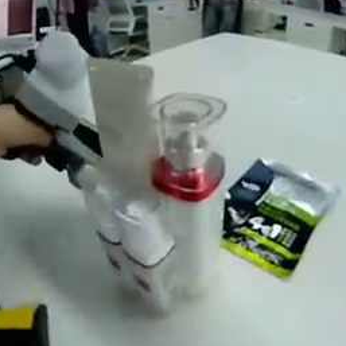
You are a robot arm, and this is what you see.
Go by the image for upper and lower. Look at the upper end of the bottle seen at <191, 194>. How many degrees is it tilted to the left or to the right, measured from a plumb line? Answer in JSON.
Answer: {"direction": "left", "degrees": 3}
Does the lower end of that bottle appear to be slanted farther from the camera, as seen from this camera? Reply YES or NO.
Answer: YES
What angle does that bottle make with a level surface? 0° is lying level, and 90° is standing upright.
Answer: 81 degrees
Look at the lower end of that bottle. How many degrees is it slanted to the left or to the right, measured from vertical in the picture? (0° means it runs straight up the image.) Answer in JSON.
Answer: {"direction": "right", "degrees": 6}
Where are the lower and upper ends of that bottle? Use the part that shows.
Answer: <202, 294> and <181, 94>
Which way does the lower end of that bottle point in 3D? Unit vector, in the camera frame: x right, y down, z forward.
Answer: [0.12, 0.86, 0.50]
